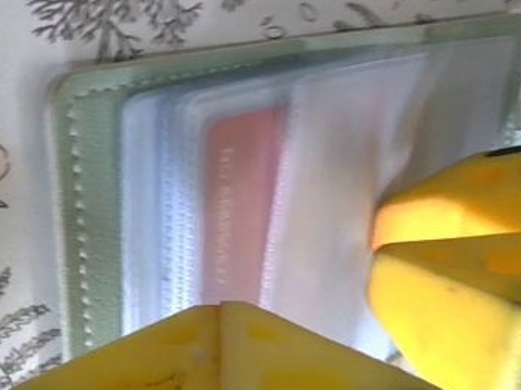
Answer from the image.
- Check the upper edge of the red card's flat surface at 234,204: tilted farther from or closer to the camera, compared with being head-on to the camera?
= Closer.
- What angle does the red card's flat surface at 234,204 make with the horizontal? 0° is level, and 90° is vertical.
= 3 deg.
